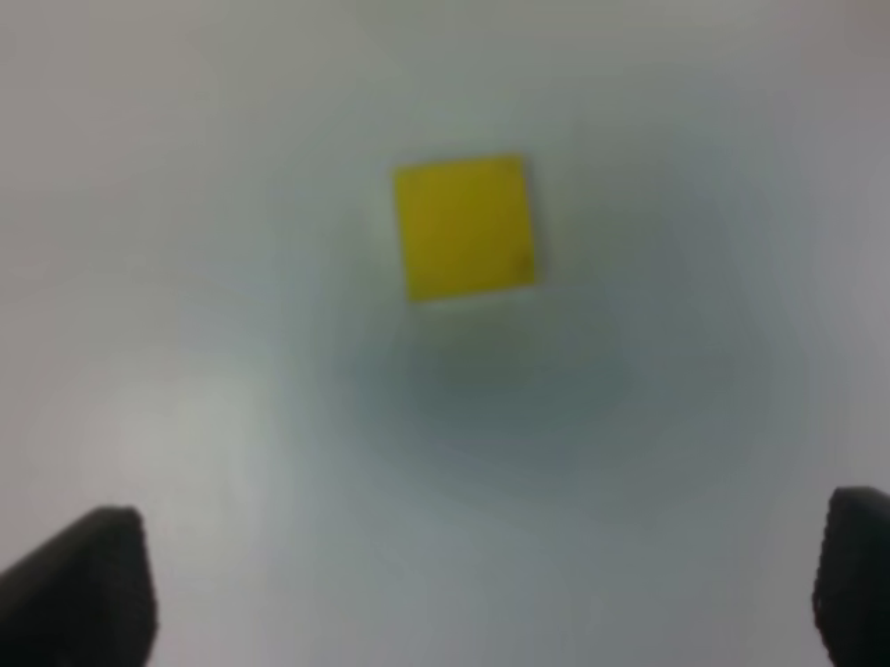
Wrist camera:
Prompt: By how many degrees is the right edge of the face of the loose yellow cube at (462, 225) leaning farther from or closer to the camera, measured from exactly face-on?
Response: Farther by 5 deg.

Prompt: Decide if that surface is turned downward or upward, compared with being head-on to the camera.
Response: Up.

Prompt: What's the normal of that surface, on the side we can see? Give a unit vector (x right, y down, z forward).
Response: [0.07, -0.08, -0.99]

